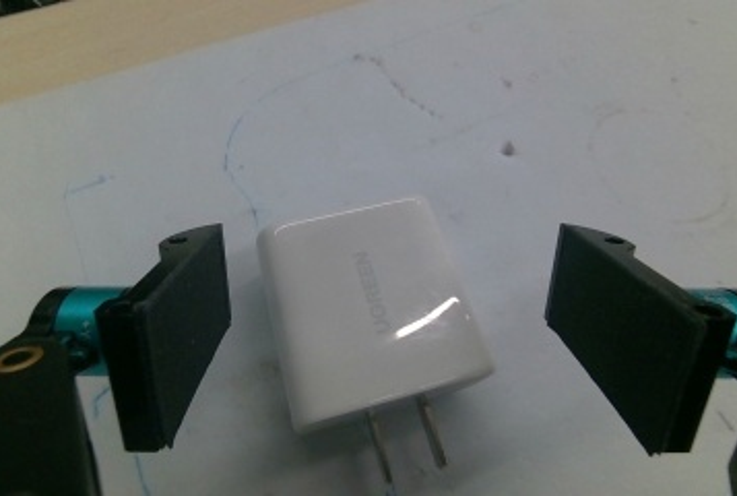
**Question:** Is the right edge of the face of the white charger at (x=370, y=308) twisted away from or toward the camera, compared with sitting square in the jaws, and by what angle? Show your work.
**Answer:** Normal (right, down, forward): x=0.09, y=-0.42, z=-0.90
Line between the fingertips: x=1.00, y=0.00, z=0.04
Result: Away by 3 degrees

